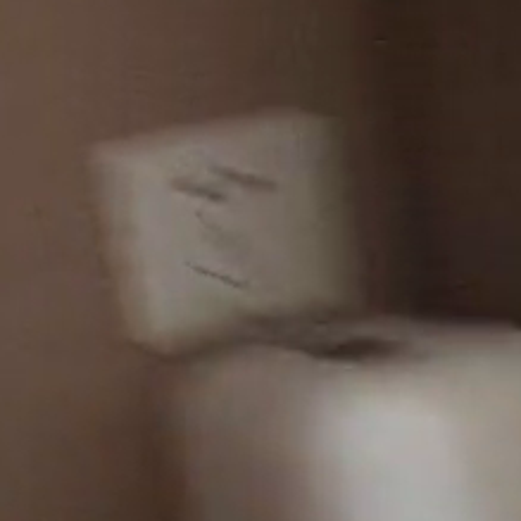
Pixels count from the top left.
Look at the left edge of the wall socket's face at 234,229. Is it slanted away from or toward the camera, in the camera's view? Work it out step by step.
Normal (right, down, forward): x=0.29, y=-0.01, z=-0.96
Result: Toward the camera.

